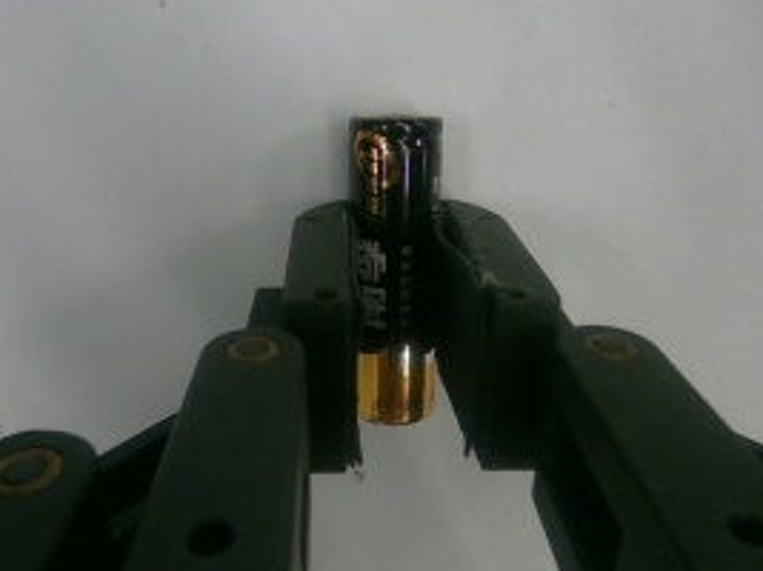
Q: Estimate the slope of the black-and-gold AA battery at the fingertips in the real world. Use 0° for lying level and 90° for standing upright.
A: 0 deg
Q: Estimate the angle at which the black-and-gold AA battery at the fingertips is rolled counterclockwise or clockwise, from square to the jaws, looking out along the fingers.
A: CCW by 2 deg
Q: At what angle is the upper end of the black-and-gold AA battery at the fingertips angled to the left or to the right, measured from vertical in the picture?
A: Left by 1 deg
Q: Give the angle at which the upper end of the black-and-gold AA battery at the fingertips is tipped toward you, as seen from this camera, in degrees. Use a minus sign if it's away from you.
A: 17
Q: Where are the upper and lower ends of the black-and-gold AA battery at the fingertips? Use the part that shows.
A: 394,117 and 399,424
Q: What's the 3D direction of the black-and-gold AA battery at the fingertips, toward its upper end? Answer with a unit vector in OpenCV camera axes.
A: x=-0.02, y=-0.96, z=-0.29
